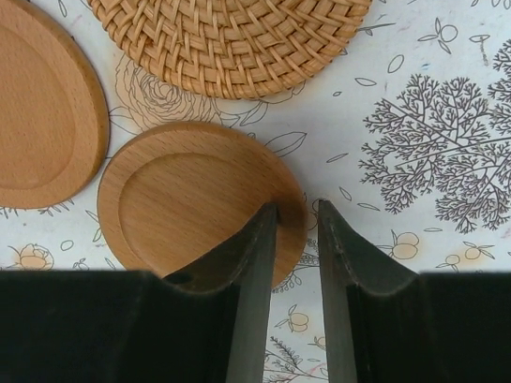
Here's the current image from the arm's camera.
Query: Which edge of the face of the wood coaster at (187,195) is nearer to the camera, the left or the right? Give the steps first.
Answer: Normal (right, down, forward): [-0.15, 0.51, -0.85]
Result: right
